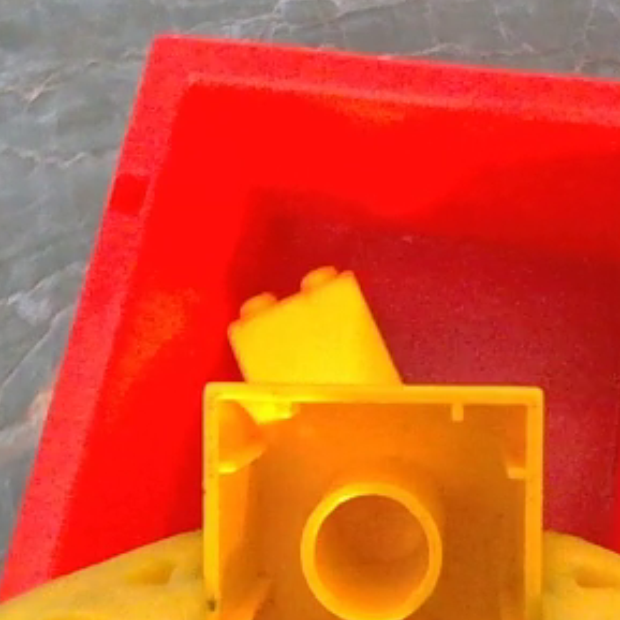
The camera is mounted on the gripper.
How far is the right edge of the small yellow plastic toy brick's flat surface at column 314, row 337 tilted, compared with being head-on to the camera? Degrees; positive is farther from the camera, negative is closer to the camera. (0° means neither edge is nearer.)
-5
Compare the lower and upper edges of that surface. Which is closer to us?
Lower
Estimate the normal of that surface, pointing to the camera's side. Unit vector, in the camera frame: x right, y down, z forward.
x=-0.08, y=-0.24, z=-0.97
